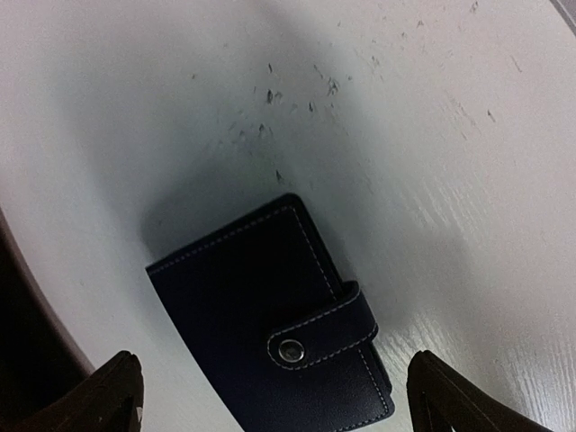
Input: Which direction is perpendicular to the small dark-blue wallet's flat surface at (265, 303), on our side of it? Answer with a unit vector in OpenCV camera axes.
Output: [-0.12, 0.10, -0.99]
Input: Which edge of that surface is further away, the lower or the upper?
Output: lower
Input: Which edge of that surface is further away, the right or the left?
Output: left
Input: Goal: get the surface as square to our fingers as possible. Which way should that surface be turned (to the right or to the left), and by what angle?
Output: turn it 9 degrees right
